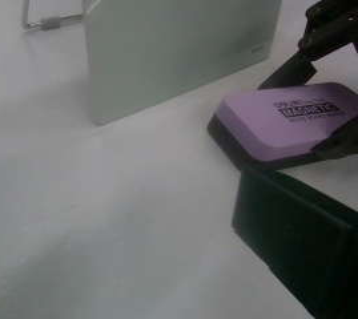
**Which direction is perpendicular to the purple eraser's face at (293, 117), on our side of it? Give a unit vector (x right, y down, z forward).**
(0.34, -0.64, -0.69)

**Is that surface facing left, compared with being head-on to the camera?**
No

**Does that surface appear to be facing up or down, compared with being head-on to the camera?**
Up

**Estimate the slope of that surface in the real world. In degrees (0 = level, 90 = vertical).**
1 degree

